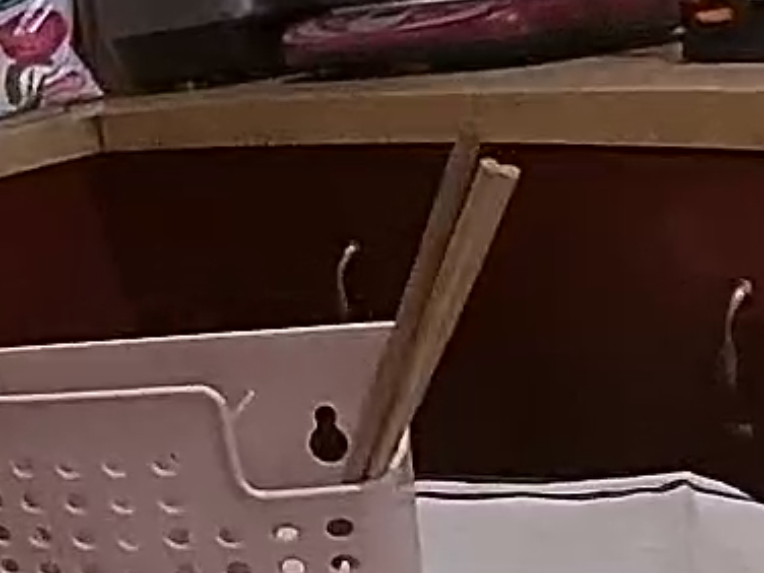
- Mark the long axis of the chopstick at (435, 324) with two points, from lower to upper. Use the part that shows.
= (367, 486) and (501, 162)
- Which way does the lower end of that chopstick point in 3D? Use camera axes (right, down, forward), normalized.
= (-0.28, 0.76, 0.59)
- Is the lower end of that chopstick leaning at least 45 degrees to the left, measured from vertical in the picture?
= no
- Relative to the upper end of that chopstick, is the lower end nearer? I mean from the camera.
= no
